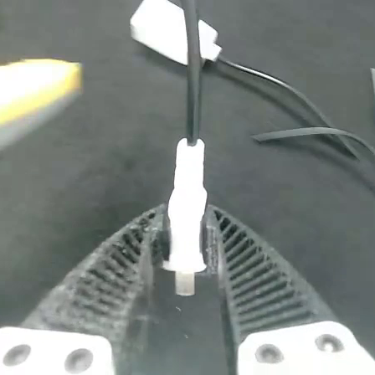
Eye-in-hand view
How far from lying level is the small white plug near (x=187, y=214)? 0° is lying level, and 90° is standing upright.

6°.

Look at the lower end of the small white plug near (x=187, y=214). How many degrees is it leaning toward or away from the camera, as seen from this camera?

Toward the camera by 5°.

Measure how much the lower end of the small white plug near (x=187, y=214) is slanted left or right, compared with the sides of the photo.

Left by 3°.

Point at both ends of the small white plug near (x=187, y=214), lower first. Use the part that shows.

(x=183, y=295) and (x=191, y=138)

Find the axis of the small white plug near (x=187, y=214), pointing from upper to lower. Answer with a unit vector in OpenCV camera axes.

x=-0.04, y=0.99, z=-0.15

